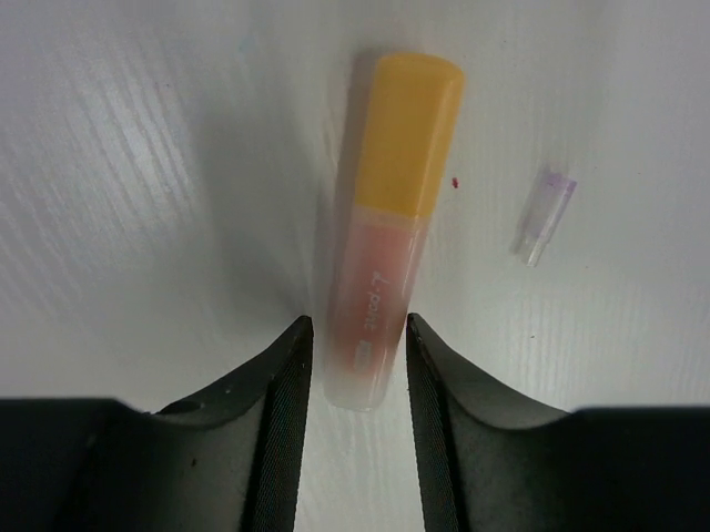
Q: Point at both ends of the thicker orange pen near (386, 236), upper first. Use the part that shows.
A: (425, 55) and (348, 407)
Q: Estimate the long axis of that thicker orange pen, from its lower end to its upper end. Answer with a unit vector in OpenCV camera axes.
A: (0.18, -0.92, -0.34)
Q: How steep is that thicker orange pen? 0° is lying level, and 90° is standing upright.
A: 3°
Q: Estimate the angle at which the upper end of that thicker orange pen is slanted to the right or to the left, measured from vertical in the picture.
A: to the right by 12°
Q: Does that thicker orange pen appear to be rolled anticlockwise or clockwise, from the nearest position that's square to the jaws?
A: clockwise
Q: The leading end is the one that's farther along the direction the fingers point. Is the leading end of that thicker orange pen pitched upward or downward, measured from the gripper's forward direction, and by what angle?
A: upward by 60°
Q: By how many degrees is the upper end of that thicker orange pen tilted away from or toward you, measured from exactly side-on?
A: toward me by 18°
